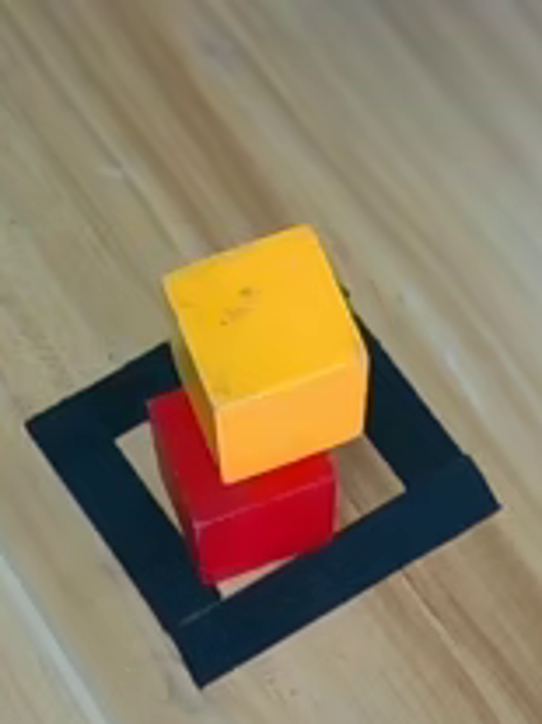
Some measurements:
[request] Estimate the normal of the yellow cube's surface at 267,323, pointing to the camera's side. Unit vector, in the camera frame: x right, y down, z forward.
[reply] (-0.01, -0.54, -0.84)
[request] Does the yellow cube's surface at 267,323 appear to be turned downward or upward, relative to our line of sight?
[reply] Up
